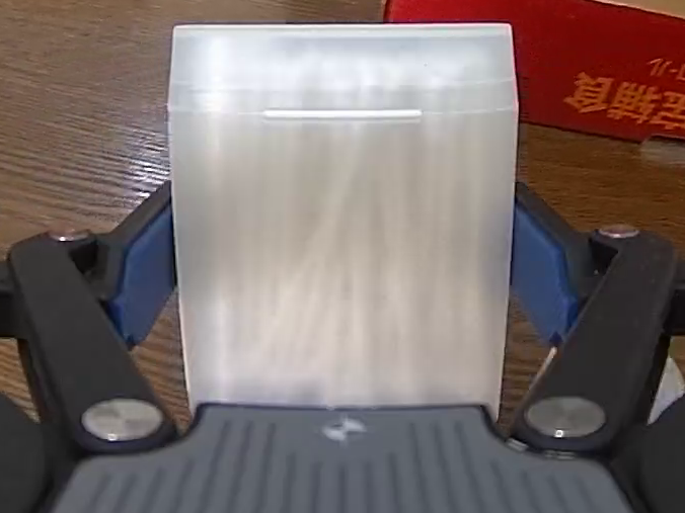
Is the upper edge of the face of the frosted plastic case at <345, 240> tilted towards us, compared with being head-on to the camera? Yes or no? Yes
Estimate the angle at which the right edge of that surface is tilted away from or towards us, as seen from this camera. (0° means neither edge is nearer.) 3° away
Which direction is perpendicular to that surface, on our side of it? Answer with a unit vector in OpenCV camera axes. (0.05, 0.18, -0.98)
